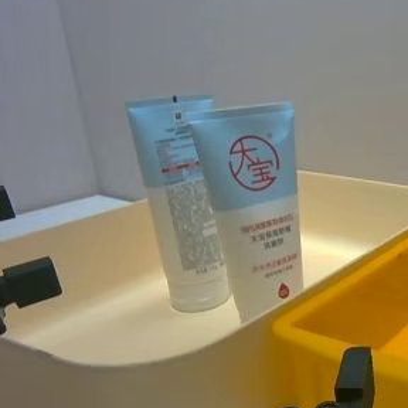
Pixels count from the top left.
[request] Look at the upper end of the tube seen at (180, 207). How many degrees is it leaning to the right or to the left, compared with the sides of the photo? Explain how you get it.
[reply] Ends: upper (153, 98); lower (205, 309)
Result: left by 14°
